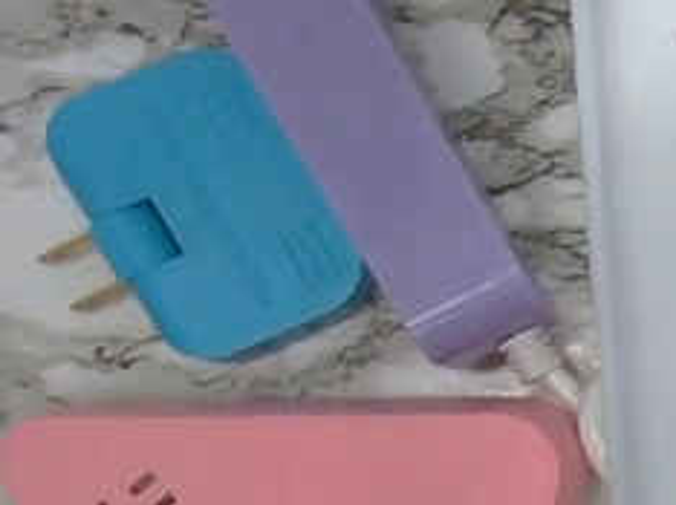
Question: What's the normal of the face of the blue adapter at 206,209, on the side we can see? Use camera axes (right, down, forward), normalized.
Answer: (-0.29, -0.10, -0.95)

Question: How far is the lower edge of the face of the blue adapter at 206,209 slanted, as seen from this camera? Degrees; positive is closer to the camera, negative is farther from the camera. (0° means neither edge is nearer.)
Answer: 7

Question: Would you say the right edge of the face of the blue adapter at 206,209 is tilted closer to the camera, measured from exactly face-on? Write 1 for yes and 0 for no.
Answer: 1

